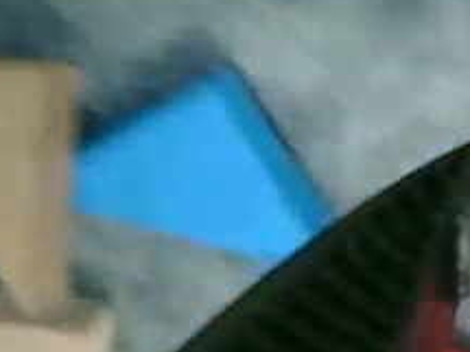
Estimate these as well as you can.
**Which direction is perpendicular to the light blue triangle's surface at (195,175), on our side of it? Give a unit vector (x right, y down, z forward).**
(-0.33, 0.42, -0.85)

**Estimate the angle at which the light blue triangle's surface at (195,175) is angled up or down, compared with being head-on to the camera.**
27 deg down

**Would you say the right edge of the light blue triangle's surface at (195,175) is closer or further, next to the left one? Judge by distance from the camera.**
closer

